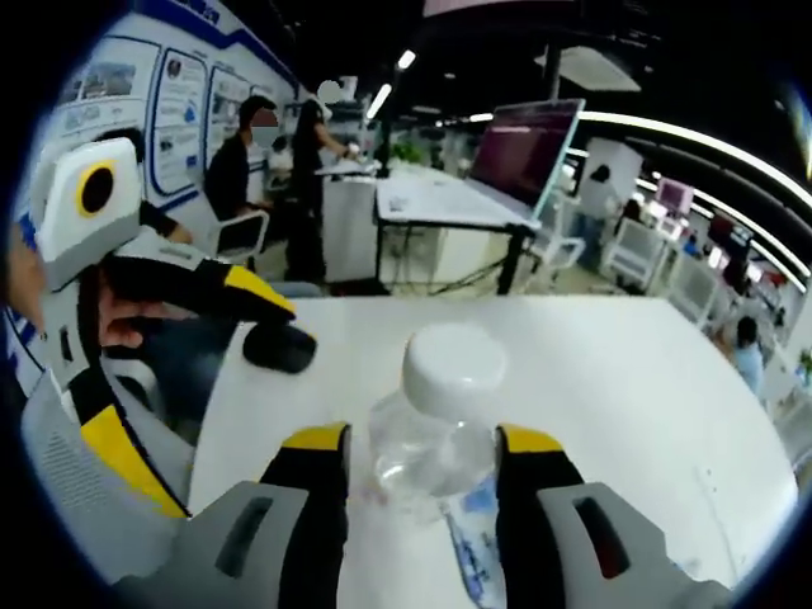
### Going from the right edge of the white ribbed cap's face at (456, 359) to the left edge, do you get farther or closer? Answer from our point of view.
closer

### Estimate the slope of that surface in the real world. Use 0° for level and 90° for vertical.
6 degrees

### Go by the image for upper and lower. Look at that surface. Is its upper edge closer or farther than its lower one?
farther

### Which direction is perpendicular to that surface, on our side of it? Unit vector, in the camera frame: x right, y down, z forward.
[0.07, -0.78, -0.63]

